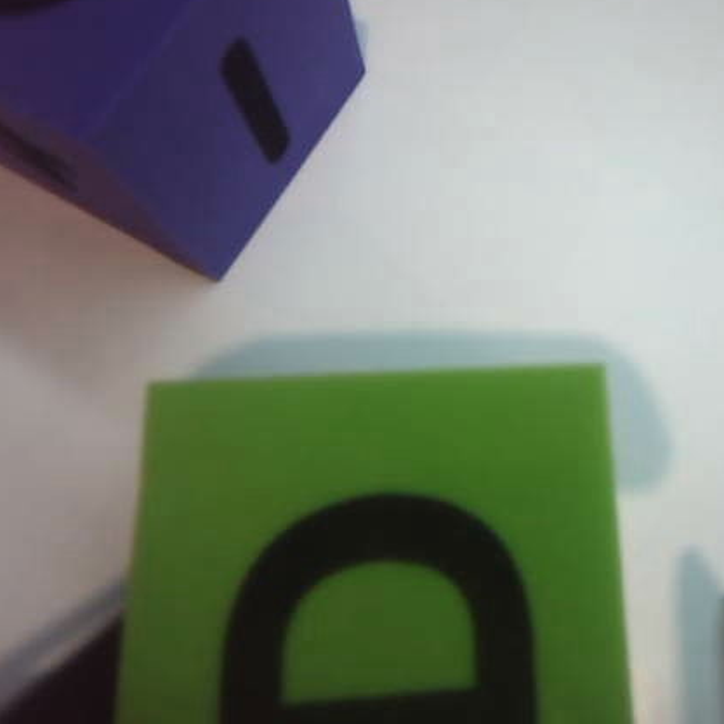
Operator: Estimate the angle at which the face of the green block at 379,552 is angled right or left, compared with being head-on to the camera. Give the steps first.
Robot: Normal (right, down, forward): x=-0.14, y=-0.21, z=-0.97
Result: left by 7 deg
